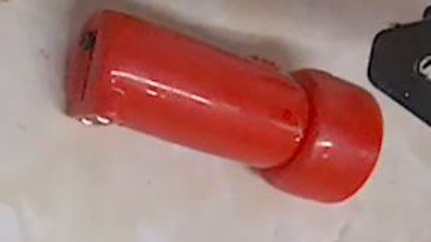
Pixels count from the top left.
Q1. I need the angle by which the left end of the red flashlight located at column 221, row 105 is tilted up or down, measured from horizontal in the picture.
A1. 19 deg up.

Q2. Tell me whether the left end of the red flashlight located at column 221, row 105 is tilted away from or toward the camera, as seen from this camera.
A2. Toward.

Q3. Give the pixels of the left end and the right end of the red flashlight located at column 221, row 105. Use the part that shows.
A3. column 71, row 53 and column 376, row 160

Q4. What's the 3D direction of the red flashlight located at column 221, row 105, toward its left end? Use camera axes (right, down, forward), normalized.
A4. [-0.81, -0.27, -0.53]

